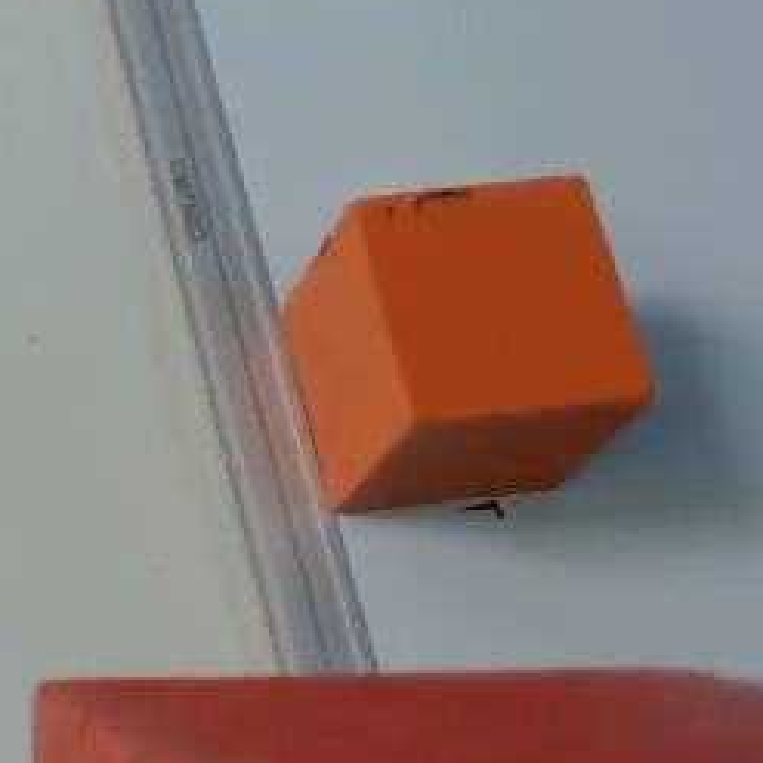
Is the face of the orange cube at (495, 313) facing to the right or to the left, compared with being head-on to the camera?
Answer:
Right.
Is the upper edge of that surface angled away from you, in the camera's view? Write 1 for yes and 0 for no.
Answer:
1
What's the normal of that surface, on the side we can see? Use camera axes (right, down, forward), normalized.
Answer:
x=0.23, y=-0.44, z=-0.87
